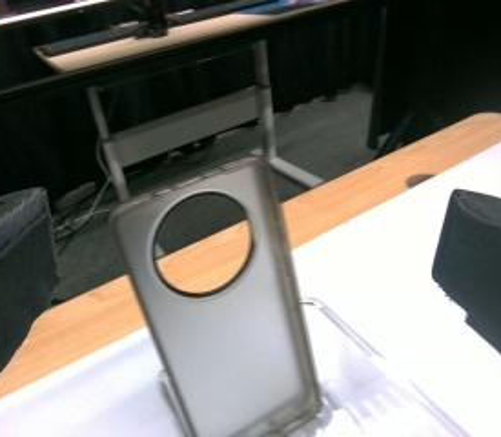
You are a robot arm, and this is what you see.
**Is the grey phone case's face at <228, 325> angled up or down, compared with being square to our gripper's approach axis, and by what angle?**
4 deg up

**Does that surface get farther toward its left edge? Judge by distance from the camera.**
No

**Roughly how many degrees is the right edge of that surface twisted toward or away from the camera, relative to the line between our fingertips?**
25 deg away

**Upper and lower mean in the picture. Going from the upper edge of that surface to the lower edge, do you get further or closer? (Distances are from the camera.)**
Further

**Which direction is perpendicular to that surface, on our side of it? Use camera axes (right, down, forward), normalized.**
x=0.50, y=0.23, z=-0.84

